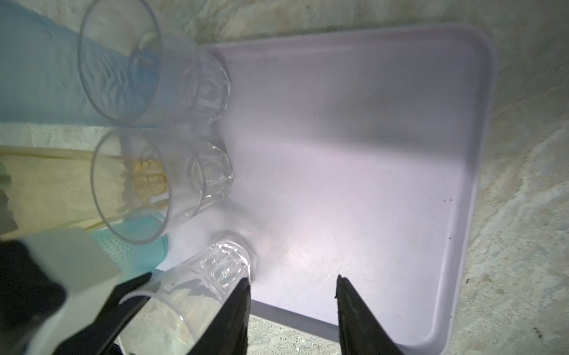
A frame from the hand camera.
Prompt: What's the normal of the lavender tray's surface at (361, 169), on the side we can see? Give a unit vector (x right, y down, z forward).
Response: x=-0.33, y=0.13, z=-0.94

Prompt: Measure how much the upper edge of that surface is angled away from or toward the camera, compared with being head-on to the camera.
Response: toward the camera by 5°

